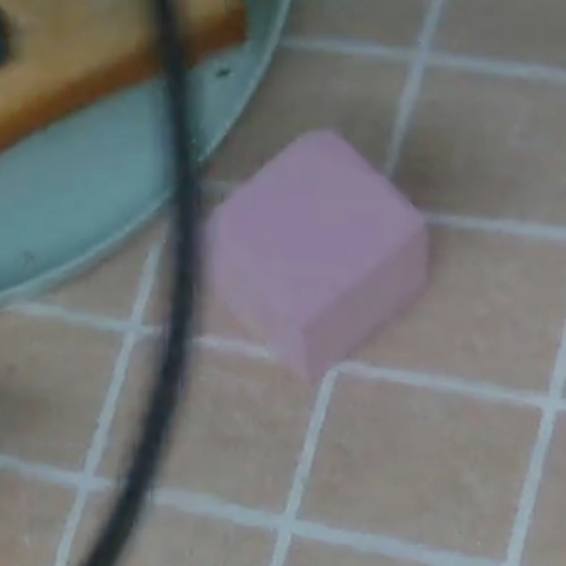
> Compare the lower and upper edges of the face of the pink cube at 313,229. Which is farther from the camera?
Upper
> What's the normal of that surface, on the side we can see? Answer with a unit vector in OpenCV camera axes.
x=-0.09, y=-0.41, z=-0.91
